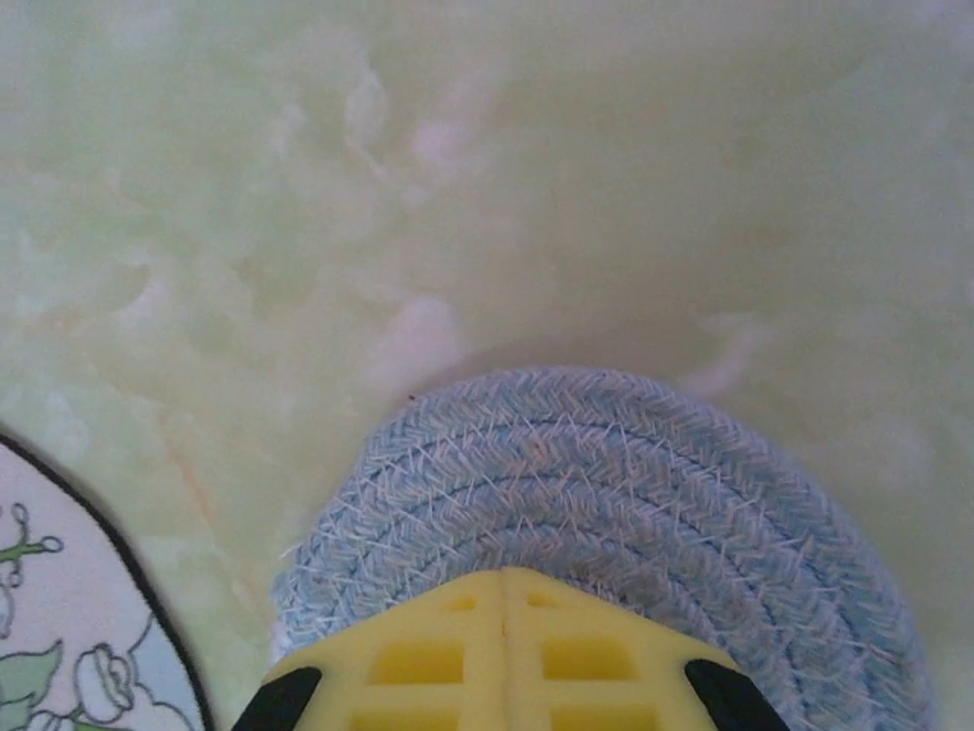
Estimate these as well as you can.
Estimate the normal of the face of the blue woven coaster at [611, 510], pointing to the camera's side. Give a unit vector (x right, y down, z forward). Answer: [-0.23, -0.02, -0.97]
